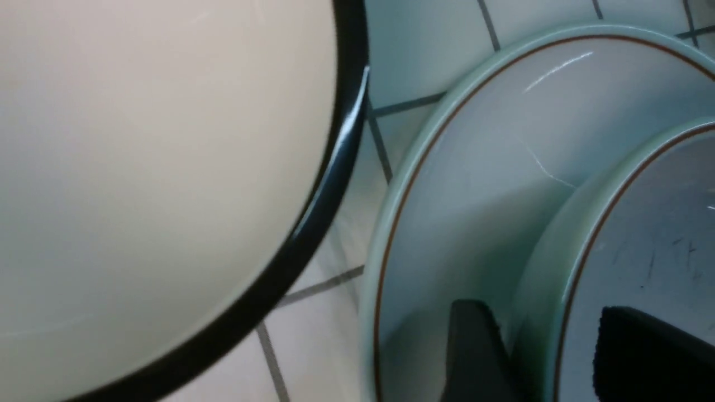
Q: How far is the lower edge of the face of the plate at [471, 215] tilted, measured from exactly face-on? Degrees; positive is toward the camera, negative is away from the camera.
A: -4
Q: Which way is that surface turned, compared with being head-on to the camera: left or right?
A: right
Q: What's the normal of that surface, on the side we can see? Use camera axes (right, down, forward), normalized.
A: [0.45, 0.03, -0.89]
